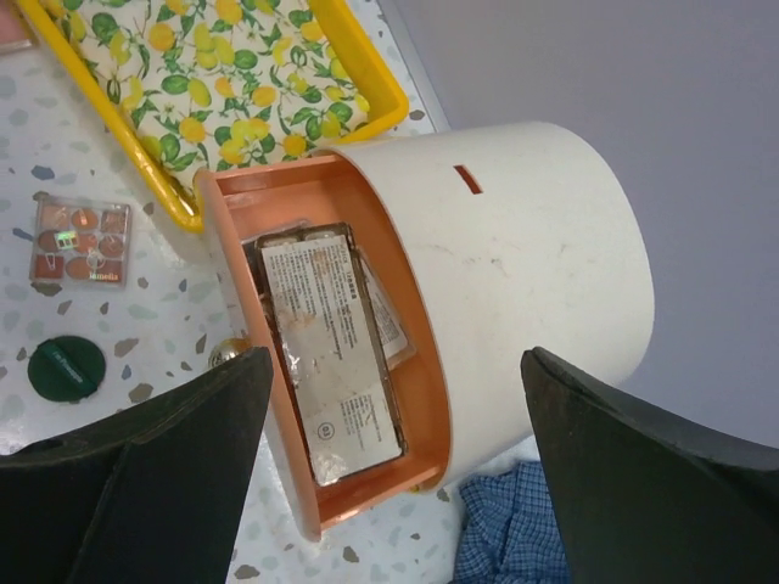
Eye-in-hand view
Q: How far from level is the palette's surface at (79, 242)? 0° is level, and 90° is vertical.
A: 2°.
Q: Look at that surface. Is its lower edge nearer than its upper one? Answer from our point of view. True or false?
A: True.
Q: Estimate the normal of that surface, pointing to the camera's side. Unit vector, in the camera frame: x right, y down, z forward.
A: [0.37, -0.13, -0.92]
